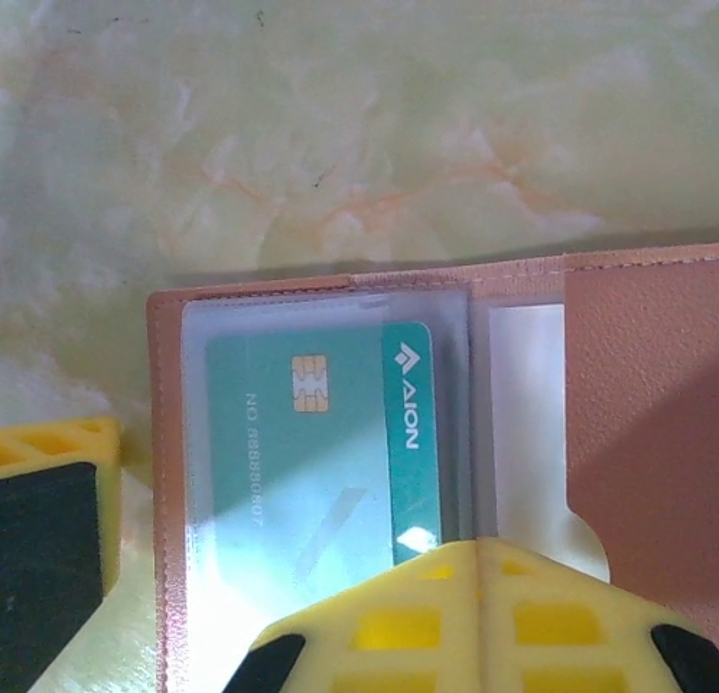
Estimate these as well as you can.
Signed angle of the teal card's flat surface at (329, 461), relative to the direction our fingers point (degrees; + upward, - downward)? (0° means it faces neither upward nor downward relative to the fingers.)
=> 22
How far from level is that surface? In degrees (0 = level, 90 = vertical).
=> 3 deg
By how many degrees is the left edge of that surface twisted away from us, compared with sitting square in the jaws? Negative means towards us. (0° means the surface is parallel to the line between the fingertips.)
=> 22
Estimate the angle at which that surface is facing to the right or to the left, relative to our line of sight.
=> 37 deg to the left
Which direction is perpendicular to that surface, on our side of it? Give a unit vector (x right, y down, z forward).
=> x=-0.55, y=0.05, z=-0.83
